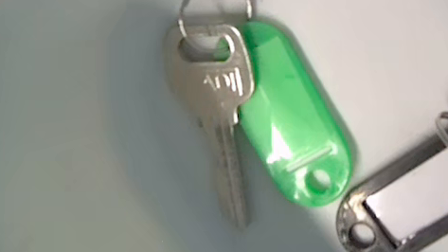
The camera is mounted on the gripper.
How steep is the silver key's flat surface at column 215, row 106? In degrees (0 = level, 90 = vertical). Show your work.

Normal (right, down, forward): (-0.31, 0.34, -0.89)
Up: (-0.33, 0.29, -0.90)
Result: 3°.

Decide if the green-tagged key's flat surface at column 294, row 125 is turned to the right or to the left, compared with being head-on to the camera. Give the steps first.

Normal (right, down, forward): (-0.29, 0.31, -0.91)
Result: To the left.

